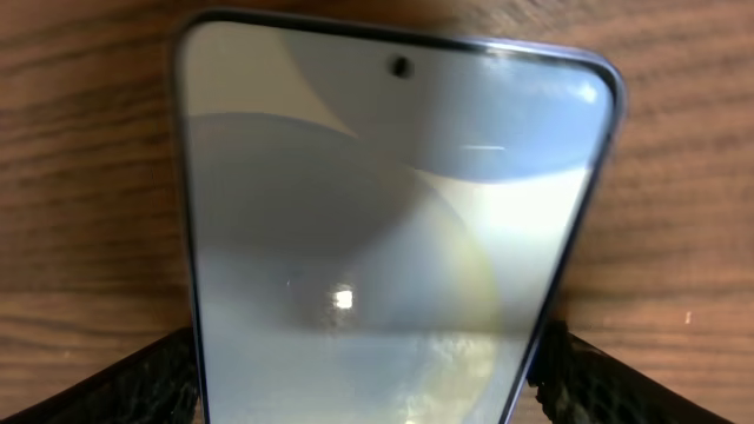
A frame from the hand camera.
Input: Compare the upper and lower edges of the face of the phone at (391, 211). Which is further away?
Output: lower
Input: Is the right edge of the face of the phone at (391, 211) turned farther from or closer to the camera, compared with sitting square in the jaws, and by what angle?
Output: 1° farther
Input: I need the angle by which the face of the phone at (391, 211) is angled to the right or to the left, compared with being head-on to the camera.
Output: 2° right
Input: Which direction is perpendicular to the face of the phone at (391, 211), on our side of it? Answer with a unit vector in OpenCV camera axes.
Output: (0.00, 0.41, -0.91)
